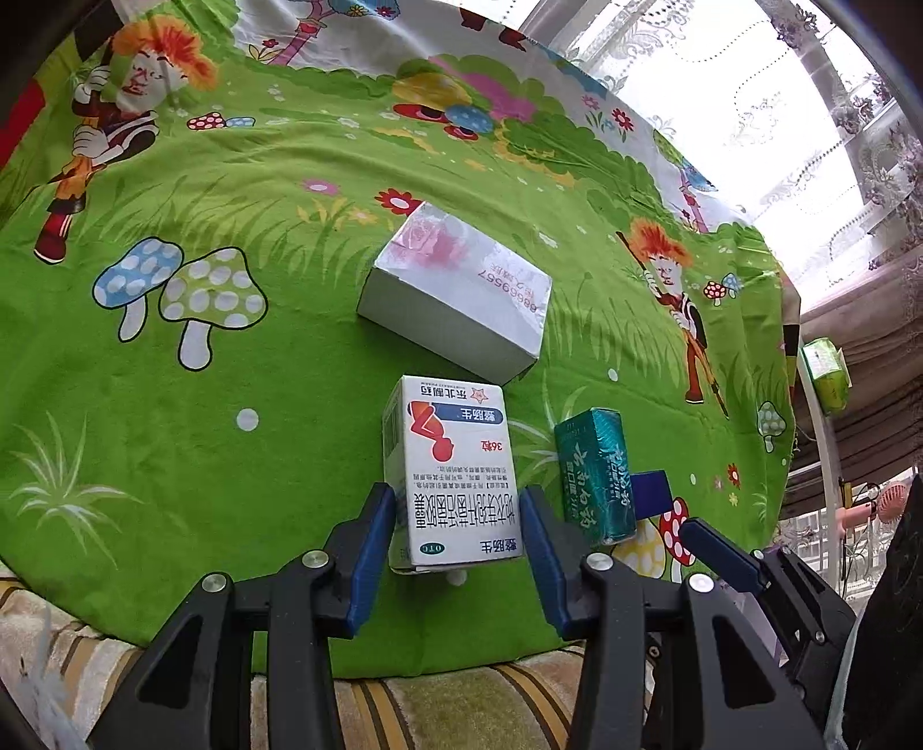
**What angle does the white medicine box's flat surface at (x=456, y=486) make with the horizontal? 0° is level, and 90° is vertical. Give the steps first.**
Normal (right, down, forward): (0.37, -0.50, -0.78)
Up: (0.43, -0.41, -0.80)
Result: 6 degrees

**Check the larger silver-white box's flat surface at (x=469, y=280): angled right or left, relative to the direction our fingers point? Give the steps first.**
Normal (right, down, forward): (0.42, -0.41, -0.81)
Fingers: (-0.03, -0.20, 0.98)
Result: right

